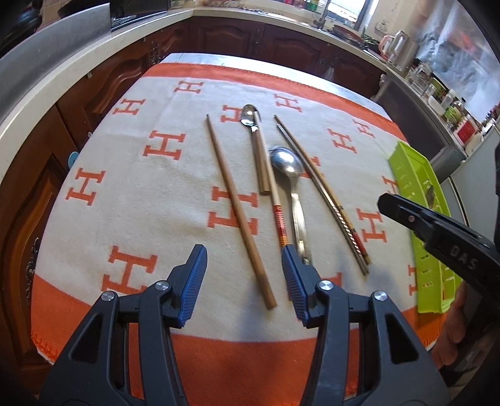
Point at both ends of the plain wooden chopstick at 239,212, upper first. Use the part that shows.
206,114 and 273,308
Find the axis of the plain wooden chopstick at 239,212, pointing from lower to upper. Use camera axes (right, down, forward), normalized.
(-0.32, -0.85, 0.41)
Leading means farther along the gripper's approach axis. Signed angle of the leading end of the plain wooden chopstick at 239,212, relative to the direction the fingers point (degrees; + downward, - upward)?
-46
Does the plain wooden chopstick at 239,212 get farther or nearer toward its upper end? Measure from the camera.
Farther
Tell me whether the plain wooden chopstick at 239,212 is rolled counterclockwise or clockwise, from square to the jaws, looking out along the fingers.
Counterclockwise
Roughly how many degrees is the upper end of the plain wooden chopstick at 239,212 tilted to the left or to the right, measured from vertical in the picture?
To the left by 19°
